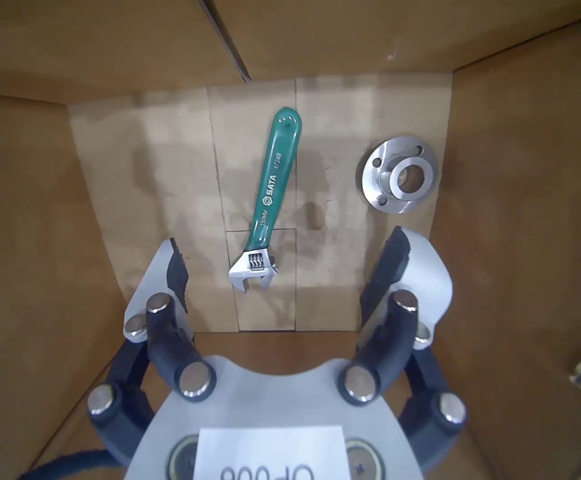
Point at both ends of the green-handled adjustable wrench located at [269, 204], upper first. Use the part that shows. [292, 108] and [247, 293]
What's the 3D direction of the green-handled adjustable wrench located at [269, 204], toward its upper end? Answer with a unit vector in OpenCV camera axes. (0.26, -0.89, -0.37)
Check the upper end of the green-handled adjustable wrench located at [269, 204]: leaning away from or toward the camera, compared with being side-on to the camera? toward
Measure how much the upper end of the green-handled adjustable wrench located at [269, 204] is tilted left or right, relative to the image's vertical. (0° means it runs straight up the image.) right by 14°
